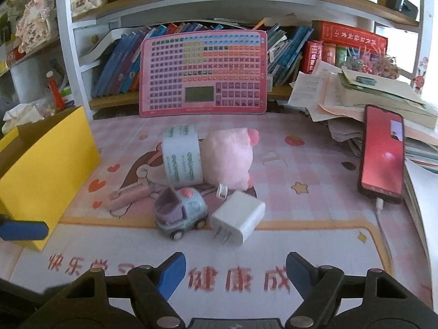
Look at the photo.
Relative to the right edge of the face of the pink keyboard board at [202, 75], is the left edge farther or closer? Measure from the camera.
farther
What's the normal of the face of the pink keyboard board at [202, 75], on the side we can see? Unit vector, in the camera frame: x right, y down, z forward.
(-0.11, 0.18, -0.98)
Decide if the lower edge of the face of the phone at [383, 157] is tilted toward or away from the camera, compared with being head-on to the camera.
toward
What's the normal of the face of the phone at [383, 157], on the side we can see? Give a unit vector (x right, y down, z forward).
(-0.30, -0.39, -0.87)
